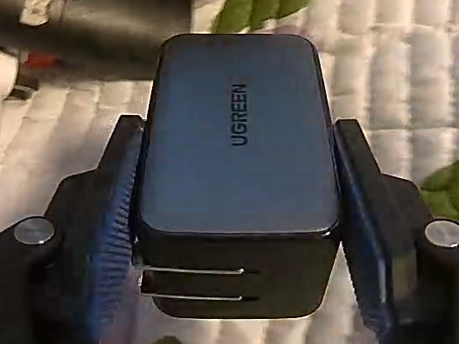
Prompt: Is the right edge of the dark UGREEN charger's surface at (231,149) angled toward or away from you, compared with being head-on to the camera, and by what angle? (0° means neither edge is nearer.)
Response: 1° toward

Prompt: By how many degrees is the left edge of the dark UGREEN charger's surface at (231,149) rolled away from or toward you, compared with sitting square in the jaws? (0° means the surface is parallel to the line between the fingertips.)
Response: 0°

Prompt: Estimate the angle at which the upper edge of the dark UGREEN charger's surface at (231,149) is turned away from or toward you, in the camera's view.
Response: 38° away

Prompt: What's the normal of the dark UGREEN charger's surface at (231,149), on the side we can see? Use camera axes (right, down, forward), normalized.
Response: (-0.01, -0.58, -0.81)

